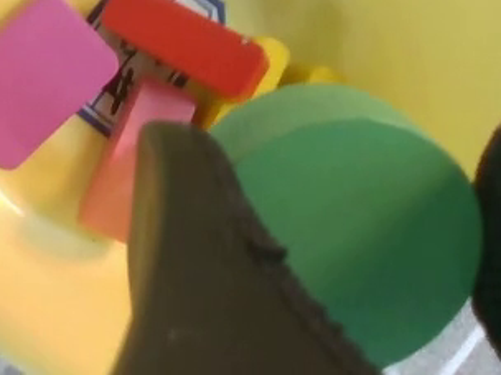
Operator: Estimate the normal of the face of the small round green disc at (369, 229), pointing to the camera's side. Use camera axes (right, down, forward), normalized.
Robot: (0.23, 0.43, -0.87)
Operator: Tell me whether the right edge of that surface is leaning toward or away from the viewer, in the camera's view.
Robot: Away from the viewer
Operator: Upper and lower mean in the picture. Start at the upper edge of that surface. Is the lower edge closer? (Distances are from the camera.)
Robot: No
